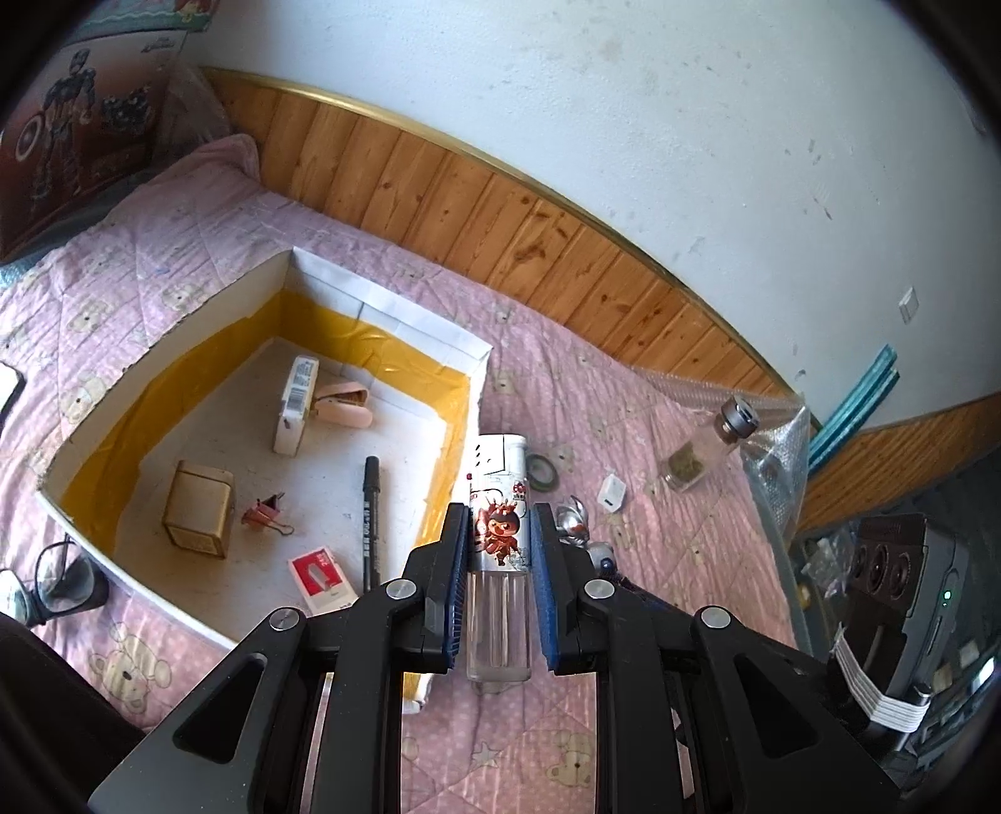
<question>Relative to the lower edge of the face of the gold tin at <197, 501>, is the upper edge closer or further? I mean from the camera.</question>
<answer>further</answer>
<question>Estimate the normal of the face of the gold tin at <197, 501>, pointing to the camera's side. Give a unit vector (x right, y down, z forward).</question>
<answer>x=0.50, y=-0.62, z=-0.61</answer>
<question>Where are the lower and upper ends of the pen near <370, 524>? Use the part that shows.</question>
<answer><371, 593> and <372, 456></answer>
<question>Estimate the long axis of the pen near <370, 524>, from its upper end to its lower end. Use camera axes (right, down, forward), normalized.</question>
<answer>x=0.16, y=0.75, z=-0.64</answer>
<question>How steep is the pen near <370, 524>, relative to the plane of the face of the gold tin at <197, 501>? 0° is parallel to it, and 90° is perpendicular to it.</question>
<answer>1°</answer>
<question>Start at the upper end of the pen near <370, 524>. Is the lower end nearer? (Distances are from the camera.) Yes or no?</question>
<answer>yes</answer>
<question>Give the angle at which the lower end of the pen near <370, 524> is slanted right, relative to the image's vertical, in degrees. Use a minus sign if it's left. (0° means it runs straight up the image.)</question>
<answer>0</answer>
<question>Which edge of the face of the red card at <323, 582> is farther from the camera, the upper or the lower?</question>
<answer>upper</answer>
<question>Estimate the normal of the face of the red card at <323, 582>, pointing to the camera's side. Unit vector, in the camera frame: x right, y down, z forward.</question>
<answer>x=0.48, y=-0.65, z=-0.59</answer>
